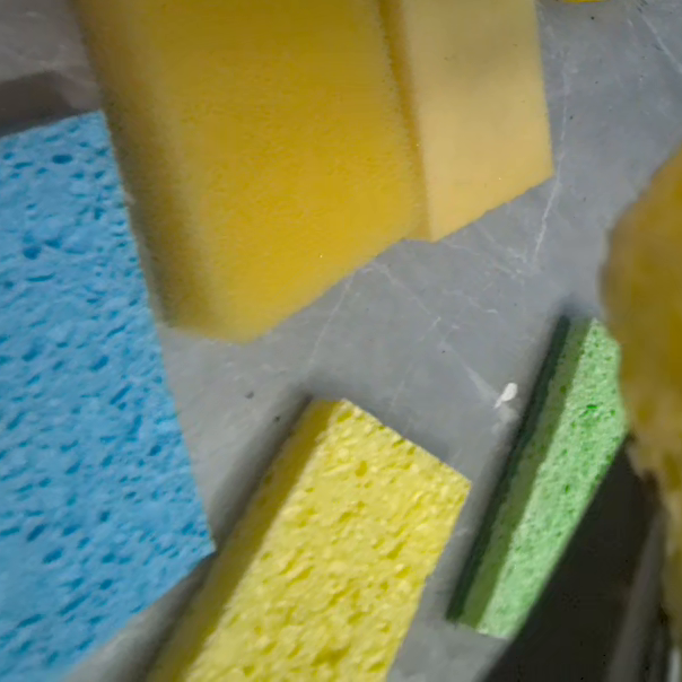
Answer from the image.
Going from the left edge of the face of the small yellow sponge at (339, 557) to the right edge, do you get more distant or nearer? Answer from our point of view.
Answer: more distant
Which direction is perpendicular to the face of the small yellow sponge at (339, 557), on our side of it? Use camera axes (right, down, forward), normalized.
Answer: (0.63, 0.16, -0.76)
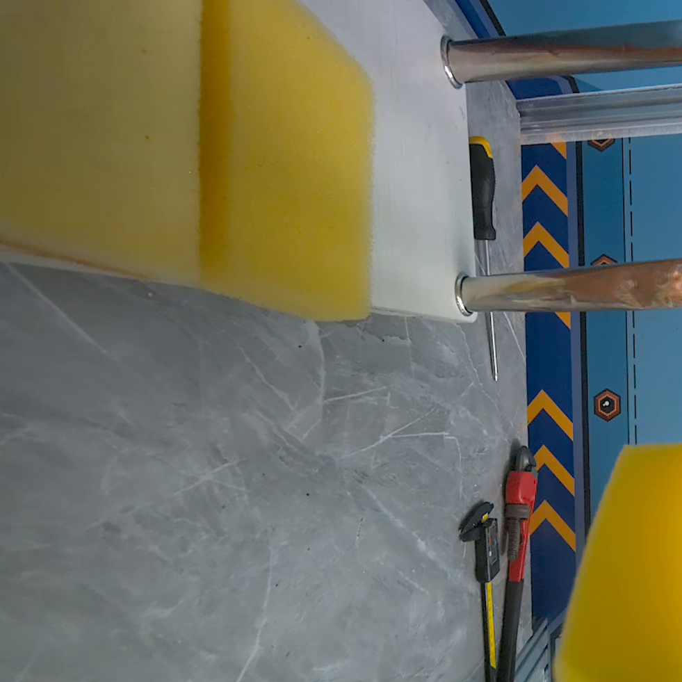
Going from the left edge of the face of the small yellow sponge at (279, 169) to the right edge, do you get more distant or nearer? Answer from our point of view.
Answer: more distant
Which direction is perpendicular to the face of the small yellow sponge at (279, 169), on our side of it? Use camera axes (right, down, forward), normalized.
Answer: (0.72, -0.05, -0.69)
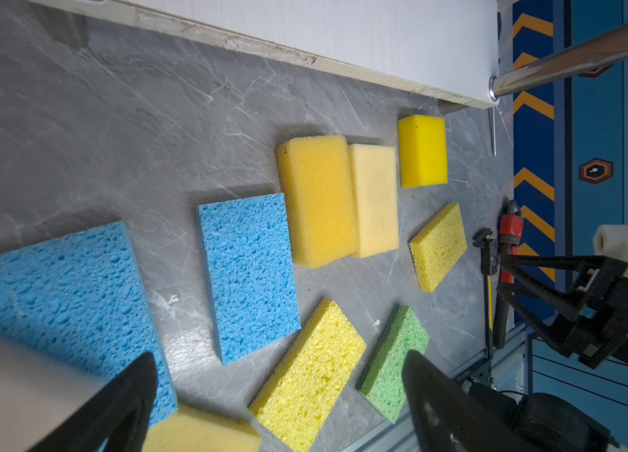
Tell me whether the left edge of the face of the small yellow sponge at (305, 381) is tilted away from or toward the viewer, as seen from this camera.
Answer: toward
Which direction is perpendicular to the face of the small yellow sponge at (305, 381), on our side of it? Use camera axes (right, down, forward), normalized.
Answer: (0.64, 0.02, -0.77)
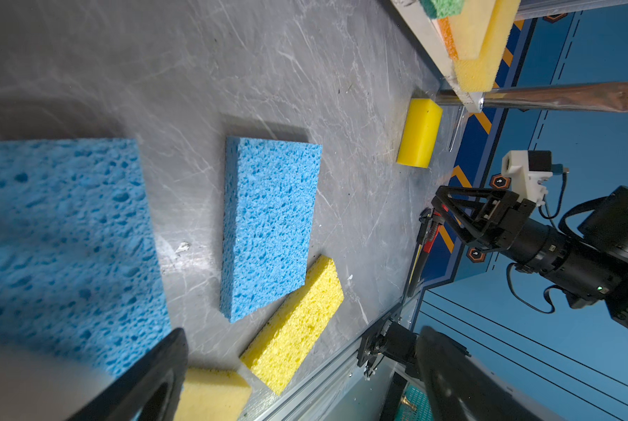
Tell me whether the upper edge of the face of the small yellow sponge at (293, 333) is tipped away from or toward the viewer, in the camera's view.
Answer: toward
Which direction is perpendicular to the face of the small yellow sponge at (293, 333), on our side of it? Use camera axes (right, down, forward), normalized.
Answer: (0.76, 0.28, -0.59)
